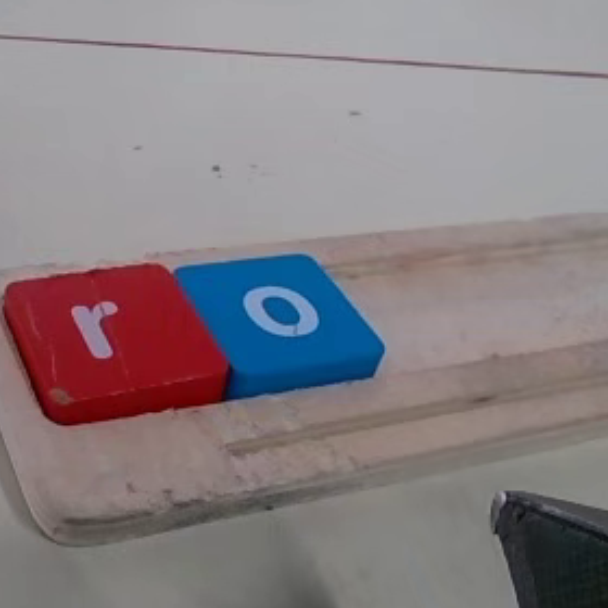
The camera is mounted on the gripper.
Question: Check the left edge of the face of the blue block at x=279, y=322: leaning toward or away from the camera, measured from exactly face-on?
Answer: Toward

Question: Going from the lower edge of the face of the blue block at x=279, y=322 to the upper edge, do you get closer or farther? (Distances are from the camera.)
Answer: Farther

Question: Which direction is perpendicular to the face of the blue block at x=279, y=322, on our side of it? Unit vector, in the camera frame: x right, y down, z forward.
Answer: [0.29, -0.75, -0.59]

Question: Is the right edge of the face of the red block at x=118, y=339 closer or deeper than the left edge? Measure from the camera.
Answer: Deeper

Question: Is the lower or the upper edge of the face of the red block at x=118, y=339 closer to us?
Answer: Lower

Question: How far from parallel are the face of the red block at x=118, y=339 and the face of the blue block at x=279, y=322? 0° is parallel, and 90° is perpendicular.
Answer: 1 degree

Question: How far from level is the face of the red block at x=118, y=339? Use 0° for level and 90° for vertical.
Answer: 1 degree

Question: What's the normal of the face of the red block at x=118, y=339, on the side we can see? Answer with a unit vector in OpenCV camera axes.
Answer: [0.27, -0.76, -0.59]

